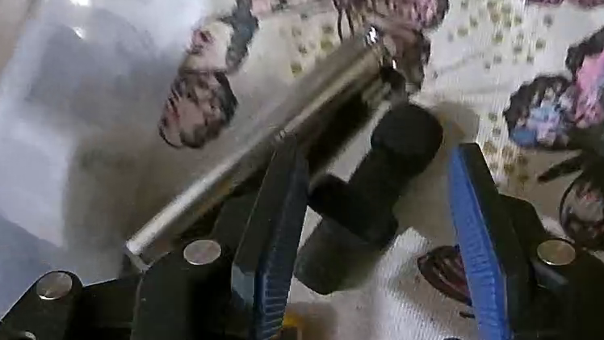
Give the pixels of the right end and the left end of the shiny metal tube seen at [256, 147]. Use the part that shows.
[384, 37] and [128, 255]

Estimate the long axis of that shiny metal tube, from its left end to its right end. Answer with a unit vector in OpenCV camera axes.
(0.74, -0.66, 0.13)

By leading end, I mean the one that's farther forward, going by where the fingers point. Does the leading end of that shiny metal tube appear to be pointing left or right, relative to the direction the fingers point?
Right

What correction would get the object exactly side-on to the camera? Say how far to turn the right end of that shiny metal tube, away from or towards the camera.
Turn it towards the camera by 6 degrees

